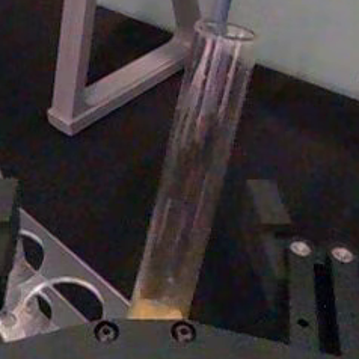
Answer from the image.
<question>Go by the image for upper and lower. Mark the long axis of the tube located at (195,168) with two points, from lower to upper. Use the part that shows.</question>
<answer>(154,325) and (231,24)</answer>
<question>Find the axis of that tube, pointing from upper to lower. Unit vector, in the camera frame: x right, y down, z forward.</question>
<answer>x=-0.23, y=0.84, z=0.49</answer>
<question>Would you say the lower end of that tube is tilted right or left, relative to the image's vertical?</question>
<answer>Left</answer>
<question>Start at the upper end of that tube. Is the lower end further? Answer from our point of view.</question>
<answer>Yes</answer>
